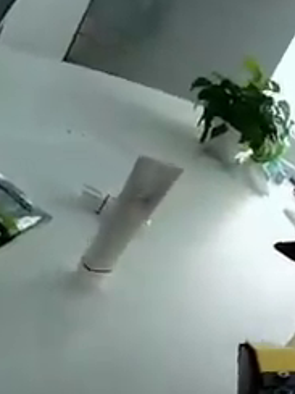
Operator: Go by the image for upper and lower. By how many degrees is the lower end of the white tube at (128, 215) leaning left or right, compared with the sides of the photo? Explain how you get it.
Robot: Ends: lower (89, 272); upper (165, 157)
Result: Left by 33 deg.
